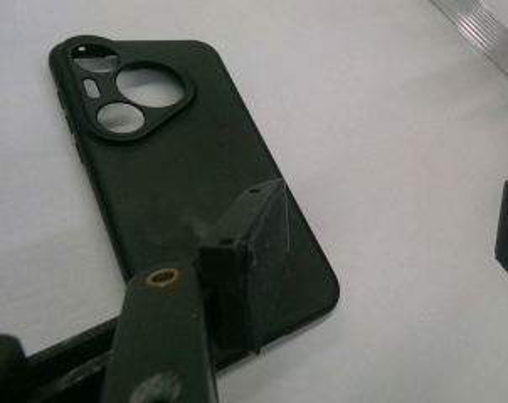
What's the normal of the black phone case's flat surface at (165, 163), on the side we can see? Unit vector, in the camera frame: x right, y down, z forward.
x=0.19, y=-0.47, z=-0.86

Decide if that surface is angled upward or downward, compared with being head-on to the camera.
up

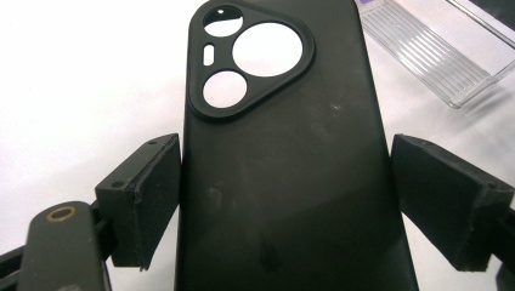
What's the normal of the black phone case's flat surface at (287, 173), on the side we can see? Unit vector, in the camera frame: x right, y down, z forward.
x=-0.09, y=-0.29, z=-0.95

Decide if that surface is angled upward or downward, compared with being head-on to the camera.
up

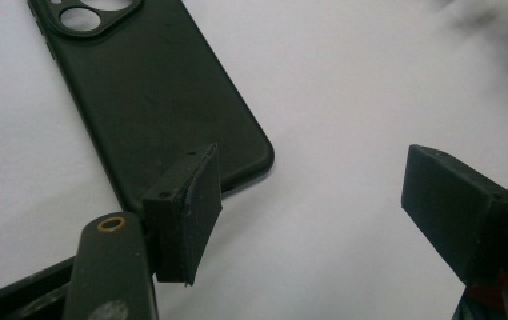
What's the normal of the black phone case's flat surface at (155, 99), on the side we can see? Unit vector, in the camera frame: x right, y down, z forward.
x=0.23, y=-0.41, z=-0.88

